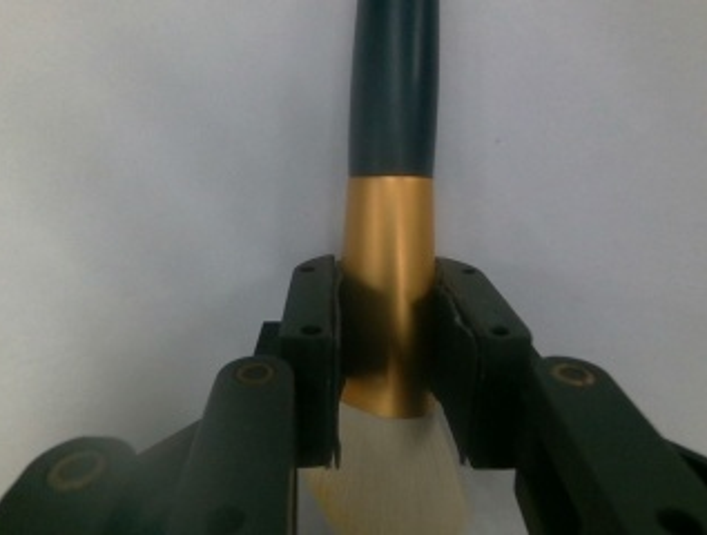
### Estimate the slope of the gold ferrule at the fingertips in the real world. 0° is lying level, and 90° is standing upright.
7°

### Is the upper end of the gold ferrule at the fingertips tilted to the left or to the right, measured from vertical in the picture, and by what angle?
1° to the right

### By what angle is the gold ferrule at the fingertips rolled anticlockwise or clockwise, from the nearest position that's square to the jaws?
0°

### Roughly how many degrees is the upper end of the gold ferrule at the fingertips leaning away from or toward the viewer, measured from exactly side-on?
6° toward the viewer

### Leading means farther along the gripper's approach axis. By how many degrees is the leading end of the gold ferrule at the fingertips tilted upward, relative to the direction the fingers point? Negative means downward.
74

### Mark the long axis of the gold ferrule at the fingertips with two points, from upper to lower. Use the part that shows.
column 389, row 177 and column 385, row 415

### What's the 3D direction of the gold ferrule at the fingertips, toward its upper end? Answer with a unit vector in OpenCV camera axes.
x=0.01, y=-1.00, z=-0.04

